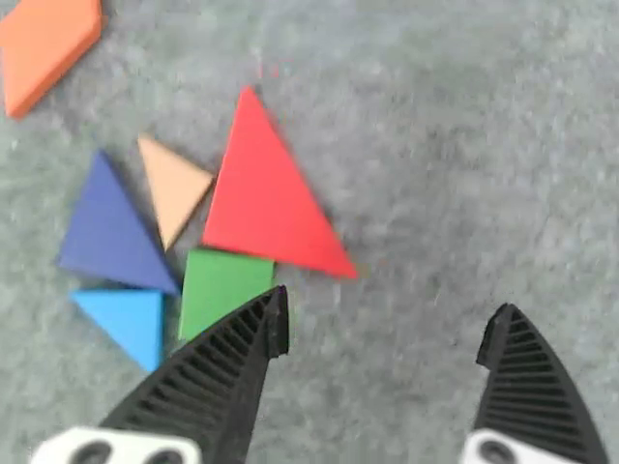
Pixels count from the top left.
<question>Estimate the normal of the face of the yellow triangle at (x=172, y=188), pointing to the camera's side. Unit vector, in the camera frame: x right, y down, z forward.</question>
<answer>(0.13, -0.04, -0.99)</answer>
